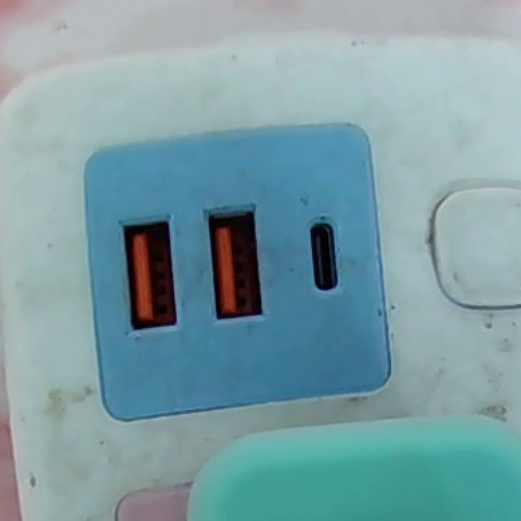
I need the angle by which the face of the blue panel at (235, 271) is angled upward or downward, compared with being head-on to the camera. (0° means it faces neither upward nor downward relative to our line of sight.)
10 degrees up.

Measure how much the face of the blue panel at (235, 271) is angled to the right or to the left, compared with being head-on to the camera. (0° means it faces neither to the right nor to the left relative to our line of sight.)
1 degree right.

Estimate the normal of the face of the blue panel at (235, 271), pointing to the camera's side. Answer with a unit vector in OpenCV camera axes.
(0.04, -0.19, -0.98)

